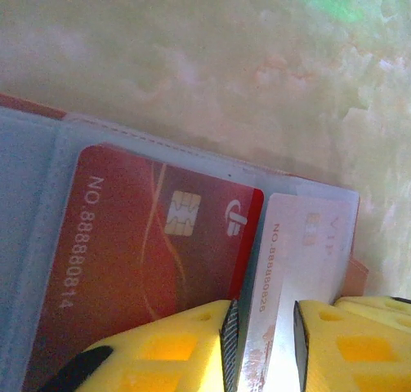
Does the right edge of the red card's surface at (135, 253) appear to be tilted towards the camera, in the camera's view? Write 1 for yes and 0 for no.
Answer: 0
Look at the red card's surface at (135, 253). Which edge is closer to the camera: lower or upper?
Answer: upper
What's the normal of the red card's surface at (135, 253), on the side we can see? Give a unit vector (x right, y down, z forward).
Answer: x=0.55, y=0.13, z=-0.83
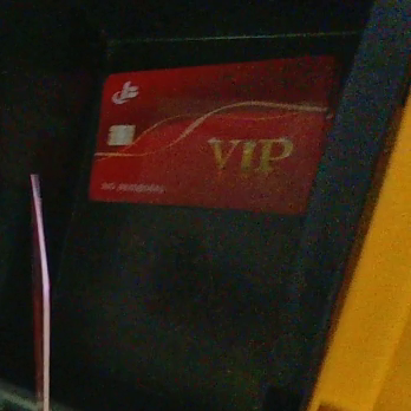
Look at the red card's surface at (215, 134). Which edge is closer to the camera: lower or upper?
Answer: lower
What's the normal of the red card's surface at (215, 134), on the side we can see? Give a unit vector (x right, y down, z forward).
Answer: x=-0.22, y=-0.17, z=-0.96
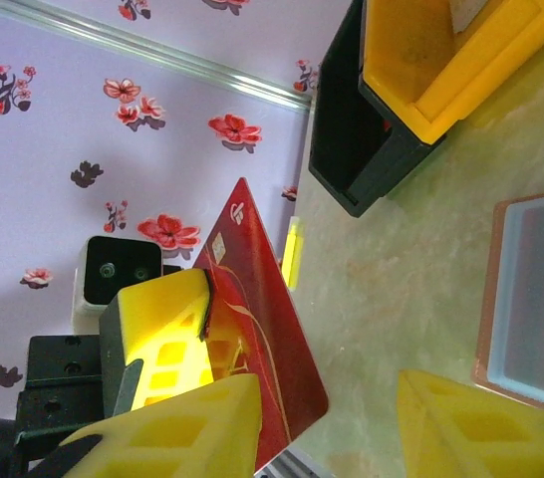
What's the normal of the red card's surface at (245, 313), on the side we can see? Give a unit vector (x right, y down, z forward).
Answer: x=-0.86, y=-0.11, z=-0.49
